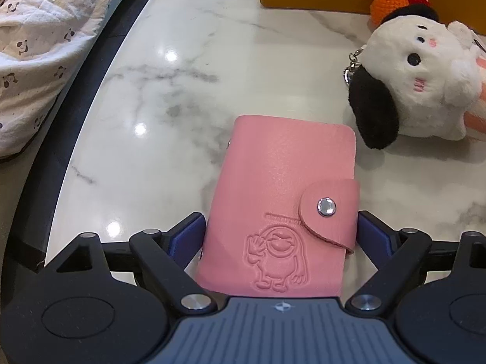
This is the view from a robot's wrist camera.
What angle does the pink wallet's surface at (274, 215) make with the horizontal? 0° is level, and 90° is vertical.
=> 1 deg
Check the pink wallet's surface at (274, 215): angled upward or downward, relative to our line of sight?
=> upward
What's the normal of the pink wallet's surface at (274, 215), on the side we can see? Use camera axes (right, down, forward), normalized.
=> (-0.15, -0.37, -0.92)
